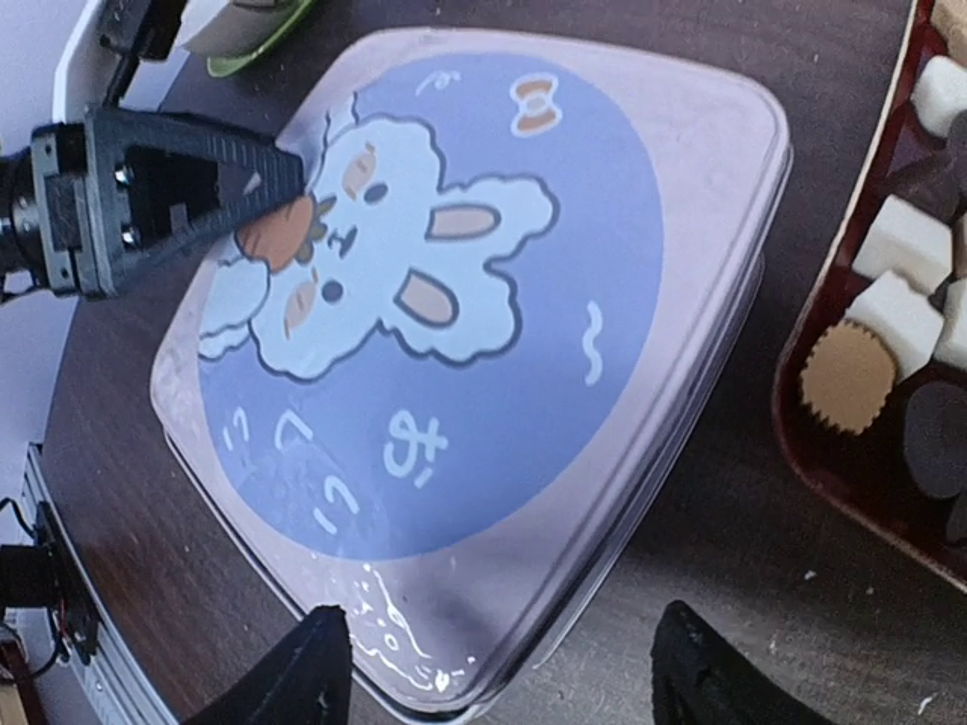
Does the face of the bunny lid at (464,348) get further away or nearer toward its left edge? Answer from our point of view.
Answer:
further away
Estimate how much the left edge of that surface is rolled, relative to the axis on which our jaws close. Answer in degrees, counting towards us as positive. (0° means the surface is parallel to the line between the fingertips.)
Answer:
-23
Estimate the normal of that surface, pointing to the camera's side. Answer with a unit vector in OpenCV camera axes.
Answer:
x=-0.43, y=-0.25, z=-0.87
